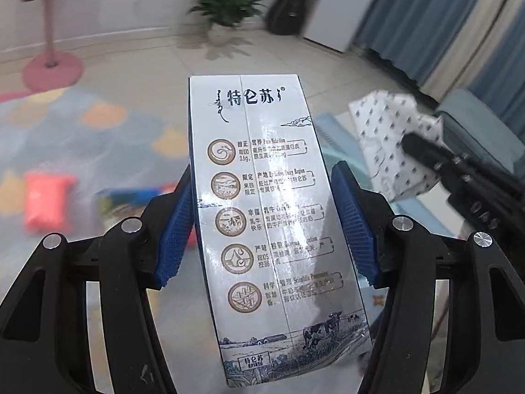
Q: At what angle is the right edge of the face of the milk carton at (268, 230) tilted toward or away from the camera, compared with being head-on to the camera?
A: Away by 12 degrees
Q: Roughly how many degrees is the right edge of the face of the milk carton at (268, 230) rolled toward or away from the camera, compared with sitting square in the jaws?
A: Away by 12 degrees
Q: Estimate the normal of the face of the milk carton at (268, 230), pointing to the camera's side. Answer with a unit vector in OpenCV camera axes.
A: (0.20, -0.24, -0.95)
